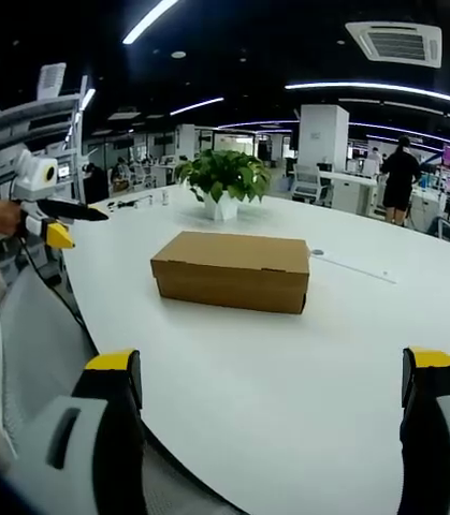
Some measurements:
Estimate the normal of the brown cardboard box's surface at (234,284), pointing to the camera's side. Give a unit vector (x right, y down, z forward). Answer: x=-0.26, y=0.46, z=-0.85
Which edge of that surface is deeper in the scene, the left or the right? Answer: the left edge
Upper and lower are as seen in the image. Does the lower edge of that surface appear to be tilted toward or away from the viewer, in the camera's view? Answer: away from the viewer
